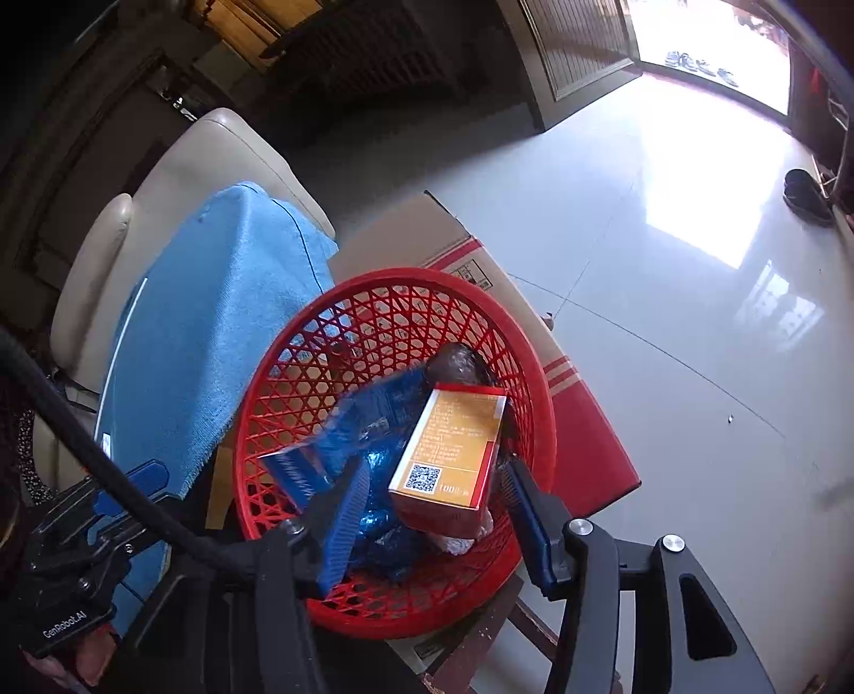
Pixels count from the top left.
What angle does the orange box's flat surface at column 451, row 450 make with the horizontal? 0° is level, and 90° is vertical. 27°
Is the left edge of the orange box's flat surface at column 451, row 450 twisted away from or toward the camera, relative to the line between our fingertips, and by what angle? 8° away
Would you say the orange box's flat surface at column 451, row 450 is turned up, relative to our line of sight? yep
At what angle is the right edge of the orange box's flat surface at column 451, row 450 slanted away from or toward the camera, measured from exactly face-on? 6° toward
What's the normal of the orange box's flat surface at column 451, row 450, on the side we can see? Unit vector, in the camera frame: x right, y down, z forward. x=-0.14, y=-0.77, z=-0.62
